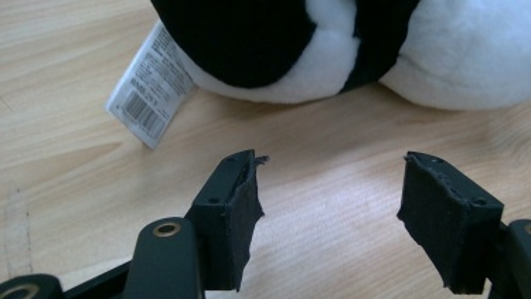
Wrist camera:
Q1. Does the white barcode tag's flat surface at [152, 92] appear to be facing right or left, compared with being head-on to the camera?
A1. right

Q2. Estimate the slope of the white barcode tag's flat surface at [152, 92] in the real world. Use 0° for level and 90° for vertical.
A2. 72°

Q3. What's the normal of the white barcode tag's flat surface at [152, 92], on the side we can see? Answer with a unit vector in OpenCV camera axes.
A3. [0.87, 0.15, -0.47]

